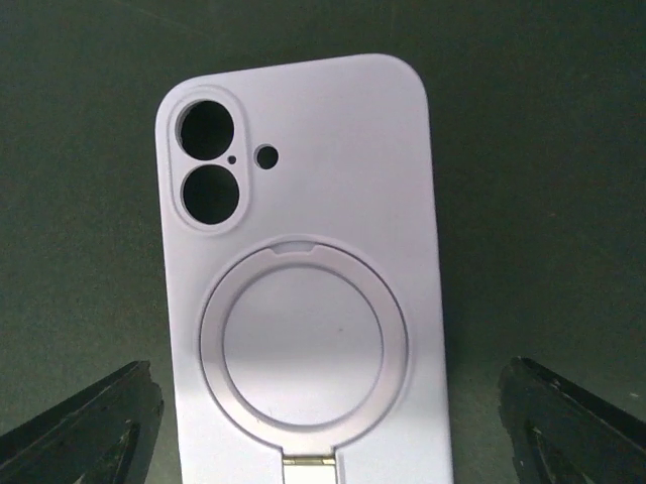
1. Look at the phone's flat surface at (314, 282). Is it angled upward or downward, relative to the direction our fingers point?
Up
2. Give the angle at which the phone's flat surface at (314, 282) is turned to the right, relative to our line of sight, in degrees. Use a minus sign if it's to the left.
-8
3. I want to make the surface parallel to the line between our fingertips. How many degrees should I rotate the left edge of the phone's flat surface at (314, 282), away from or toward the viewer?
Turn it toward the viewer by 6°
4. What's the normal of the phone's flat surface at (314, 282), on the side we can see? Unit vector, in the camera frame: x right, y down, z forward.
(-0.11, 0.02, -0.99)
